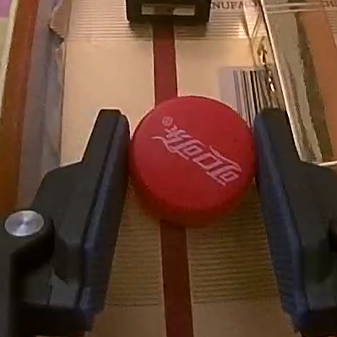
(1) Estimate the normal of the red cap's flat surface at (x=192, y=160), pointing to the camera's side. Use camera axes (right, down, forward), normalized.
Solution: (-0.03, -0.30, -0.95)
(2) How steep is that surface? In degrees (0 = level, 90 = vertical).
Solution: 6°
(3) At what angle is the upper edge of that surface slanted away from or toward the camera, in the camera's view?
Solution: 18° away
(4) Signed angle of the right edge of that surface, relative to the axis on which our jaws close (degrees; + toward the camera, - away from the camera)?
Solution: 0
